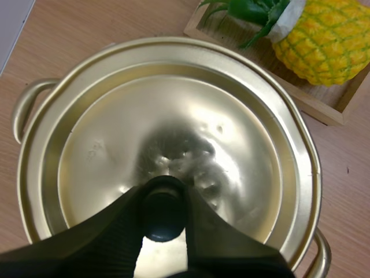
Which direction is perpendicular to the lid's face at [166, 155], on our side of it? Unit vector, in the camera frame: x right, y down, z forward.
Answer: [-0.04, 0.11, -0.99]
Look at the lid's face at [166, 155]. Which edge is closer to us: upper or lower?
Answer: the upper edge
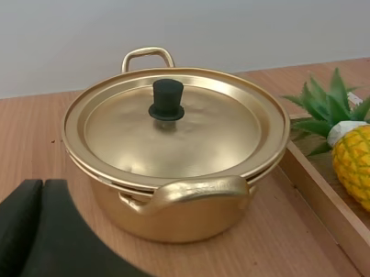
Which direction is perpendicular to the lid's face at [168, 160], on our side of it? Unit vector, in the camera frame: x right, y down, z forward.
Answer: [0.02, -0.81, -0.59]
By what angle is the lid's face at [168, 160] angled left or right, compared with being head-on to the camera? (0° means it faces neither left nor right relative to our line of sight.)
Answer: 0°
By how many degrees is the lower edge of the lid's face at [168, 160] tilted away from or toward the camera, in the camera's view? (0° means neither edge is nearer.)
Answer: toward the camera by 50°
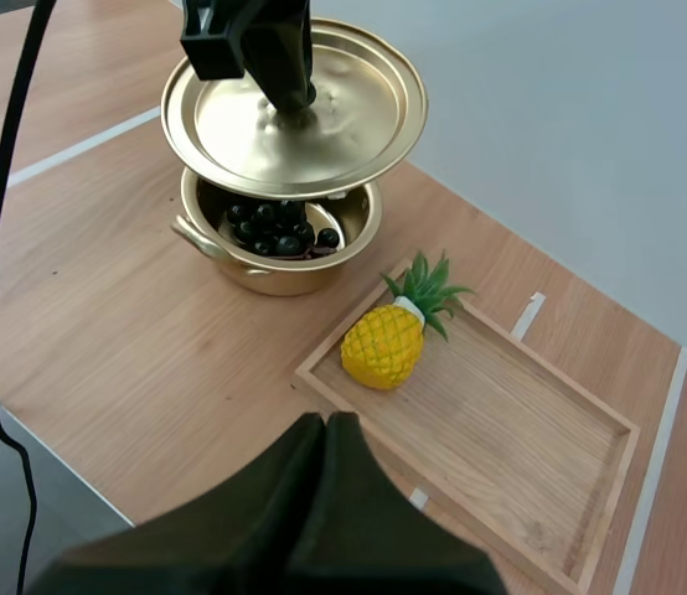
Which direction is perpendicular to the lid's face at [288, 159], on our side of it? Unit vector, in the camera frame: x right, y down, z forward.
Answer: [0.00, -0.45, -0.89]
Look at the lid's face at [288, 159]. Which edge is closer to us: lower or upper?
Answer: the lower edge
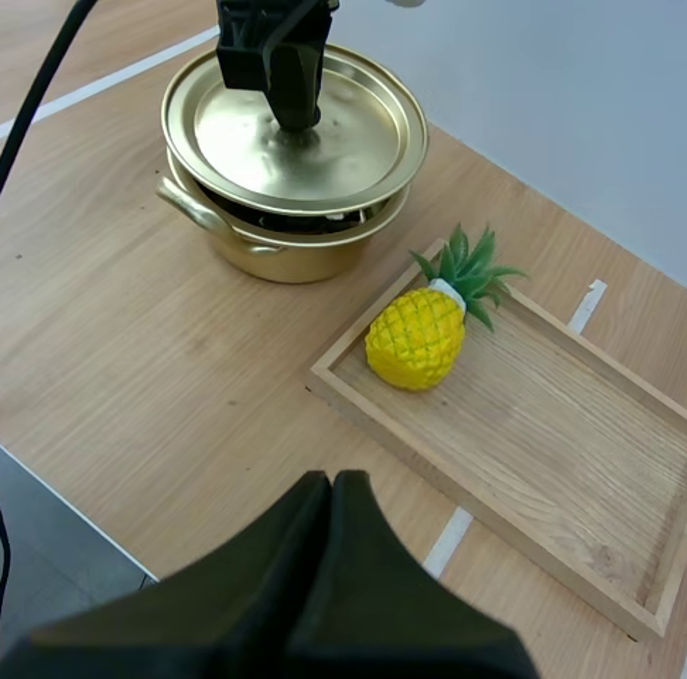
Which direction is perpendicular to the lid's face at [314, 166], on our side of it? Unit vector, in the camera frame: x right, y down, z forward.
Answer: [0.14, -0.49, -0.86]
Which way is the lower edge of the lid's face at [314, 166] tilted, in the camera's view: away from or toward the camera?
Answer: toward the camera
